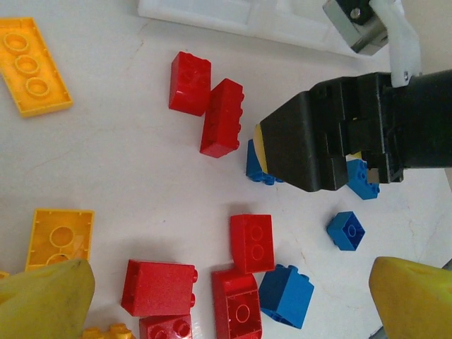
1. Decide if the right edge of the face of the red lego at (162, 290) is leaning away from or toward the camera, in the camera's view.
Away
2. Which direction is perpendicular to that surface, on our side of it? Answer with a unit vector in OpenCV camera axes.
(0.52, -0.21, -0.83)
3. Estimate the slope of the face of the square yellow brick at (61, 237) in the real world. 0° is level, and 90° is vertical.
3°
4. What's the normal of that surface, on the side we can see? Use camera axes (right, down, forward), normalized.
(0.49, -0.18, -0.85)
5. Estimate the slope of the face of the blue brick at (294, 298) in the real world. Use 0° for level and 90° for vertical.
1°
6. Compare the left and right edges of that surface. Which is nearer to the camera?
Left
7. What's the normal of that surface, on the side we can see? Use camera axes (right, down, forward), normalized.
(0.52, -0.20, -0.83)
